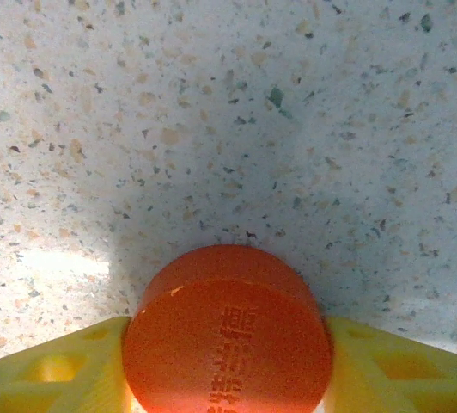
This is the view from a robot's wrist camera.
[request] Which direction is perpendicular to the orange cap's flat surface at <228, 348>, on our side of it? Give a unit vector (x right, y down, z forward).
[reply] [-0.02, 0.23, -0.97]
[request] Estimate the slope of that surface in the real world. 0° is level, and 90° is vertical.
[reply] 4°
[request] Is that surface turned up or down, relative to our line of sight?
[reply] down
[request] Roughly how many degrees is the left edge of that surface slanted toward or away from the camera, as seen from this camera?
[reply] 2° away
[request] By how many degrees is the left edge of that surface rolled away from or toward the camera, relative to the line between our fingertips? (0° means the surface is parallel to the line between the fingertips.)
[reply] 2° away
